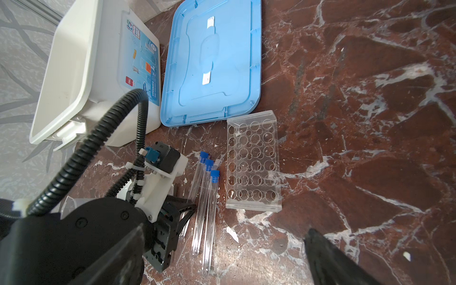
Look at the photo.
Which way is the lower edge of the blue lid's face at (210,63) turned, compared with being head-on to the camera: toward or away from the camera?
toward the camera

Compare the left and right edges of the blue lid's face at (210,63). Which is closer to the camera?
the right edge

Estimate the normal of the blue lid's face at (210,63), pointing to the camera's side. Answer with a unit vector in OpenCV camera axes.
[-0.45, -0.22, -0.87]

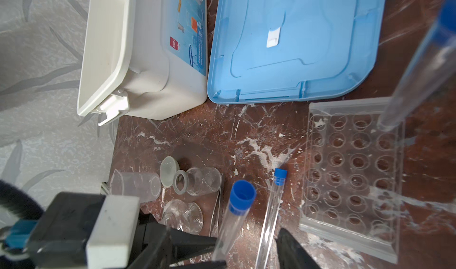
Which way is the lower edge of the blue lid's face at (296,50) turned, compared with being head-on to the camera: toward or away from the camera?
toward the camera

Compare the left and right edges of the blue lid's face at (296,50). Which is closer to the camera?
the right edge

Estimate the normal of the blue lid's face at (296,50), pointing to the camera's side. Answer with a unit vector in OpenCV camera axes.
[-0.59, -0.14, -0.79]

